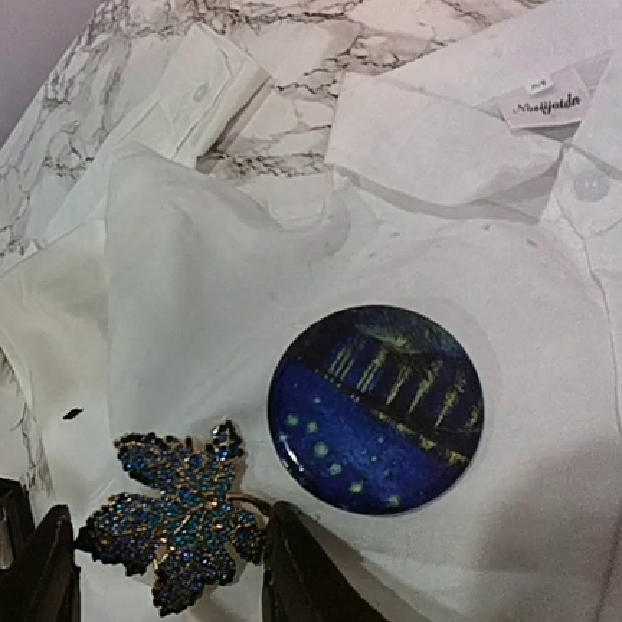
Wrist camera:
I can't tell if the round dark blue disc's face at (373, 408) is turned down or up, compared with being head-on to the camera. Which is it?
Up
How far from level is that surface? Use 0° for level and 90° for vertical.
32 degrees
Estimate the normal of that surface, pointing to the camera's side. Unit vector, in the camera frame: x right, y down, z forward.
x=-0.01, y=-0.46, z=-0.89
